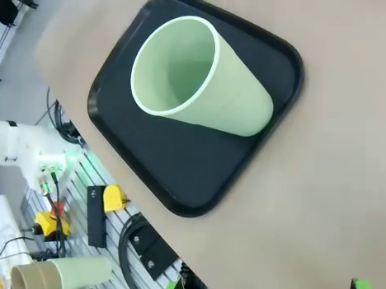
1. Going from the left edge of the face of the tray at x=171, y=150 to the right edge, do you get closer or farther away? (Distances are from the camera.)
closer
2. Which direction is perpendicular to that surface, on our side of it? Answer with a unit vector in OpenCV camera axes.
x=-0.55, y=-0.14, z=-0.82
